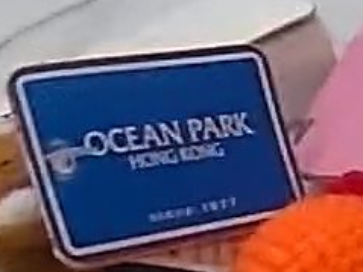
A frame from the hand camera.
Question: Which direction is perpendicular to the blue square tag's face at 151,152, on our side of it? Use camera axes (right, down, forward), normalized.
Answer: (0.54, -0.39, -0.75)

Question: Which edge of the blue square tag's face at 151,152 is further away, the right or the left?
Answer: The right edge.

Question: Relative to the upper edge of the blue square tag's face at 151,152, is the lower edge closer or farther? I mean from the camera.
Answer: Closer.

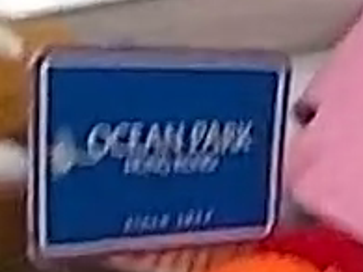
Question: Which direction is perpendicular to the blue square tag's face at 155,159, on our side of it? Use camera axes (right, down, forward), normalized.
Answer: (0.63, 0.11, -0.77)

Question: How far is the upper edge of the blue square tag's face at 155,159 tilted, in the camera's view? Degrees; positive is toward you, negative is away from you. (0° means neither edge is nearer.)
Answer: 9

